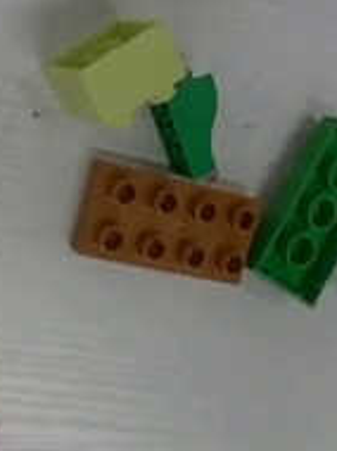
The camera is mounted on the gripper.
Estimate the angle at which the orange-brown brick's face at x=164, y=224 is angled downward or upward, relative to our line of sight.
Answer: Downward by 14 degrees
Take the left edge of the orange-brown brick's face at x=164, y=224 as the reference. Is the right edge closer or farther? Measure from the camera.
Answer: Farther
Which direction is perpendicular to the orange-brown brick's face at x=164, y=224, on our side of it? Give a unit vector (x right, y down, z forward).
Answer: [0.44, 0.22, -0.87]
